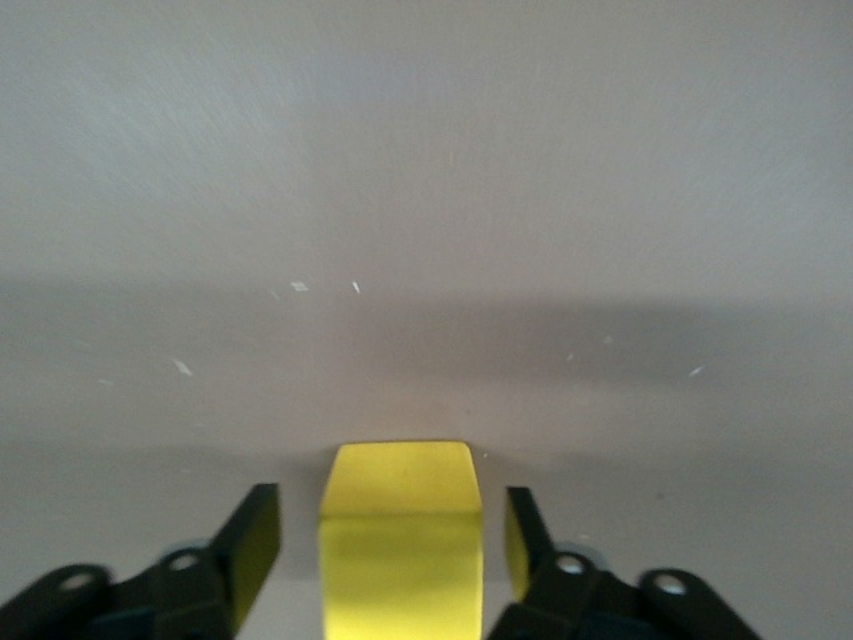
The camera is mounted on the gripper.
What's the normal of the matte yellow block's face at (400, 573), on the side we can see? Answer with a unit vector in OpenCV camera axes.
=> [0.01, 0.12, -0.99]
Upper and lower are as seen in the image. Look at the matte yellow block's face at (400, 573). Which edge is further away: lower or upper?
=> the lower edge
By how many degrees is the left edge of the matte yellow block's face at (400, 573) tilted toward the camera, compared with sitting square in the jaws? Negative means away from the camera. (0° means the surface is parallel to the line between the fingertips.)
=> 0
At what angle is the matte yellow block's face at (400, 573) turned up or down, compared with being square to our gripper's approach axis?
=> 0°
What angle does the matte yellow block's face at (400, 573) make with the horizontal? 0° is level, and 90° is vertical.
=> 4°
